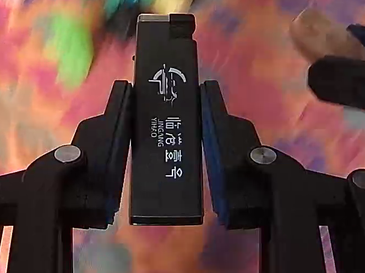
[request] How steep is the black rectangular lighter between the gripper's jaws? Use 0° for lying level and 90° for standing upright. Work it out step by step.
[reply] Ends: upper x=168, y=13; lower x=164, y=226
Axis, lower to upper (right, down, forward): x=-0.01, y=-0.95, z=0.31
Up: x=0.11, y=-0.39, z=-0.91
Result: 5°
